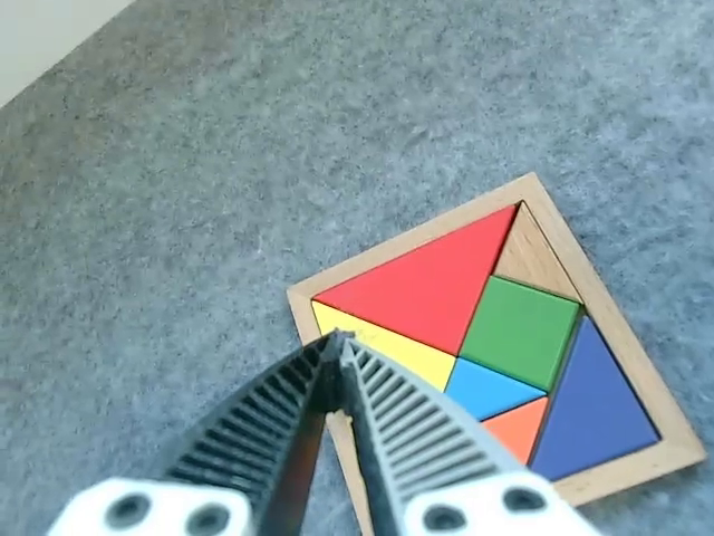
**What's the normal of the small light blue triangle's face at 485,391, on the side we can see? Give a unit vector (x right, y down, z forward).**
(-0.27, -0.32, -0.91)

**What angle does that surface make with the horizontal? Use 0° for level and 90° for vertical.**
1°

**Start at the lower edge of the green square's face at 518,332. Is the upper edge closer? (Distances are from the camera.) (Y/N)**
N

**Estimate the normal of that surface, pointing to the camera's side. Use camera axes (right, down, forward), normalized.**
(-0.26, -0.32, -0.91)

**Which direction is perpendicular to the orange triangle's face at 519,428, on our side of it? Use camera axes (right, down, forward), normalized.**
(-0.23, -0.29, -0.93)

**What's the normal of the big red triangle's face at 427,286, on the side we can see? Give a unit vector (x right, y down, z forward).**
(-0.28, -0.33, -0.90)

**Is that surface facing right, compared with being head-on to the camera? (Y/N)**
N

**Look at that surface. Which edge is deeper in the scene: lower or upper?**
the upper edge

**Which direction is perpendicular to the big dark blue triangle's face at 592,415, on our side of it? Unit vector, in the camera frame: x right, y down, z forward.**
(-0.24, -0.31, -0.92)

